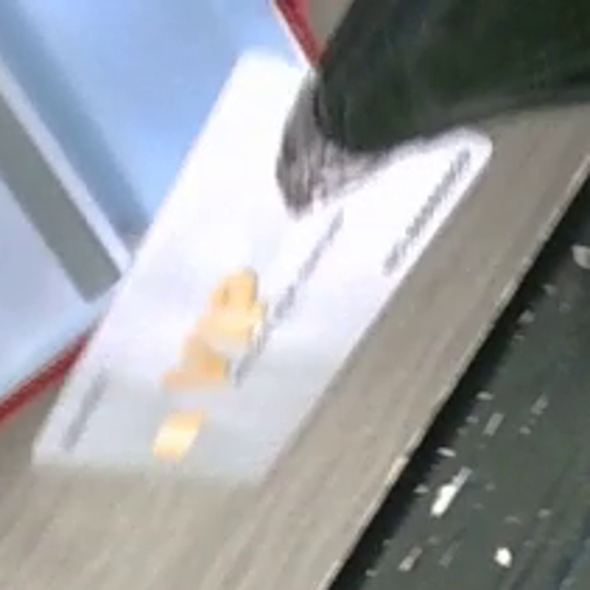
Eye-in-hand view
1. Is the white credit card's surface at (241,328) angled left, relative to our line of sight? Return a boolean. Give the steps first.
Normal (right, down, forward): (0.34, 0.64, -0.69)
Result: false
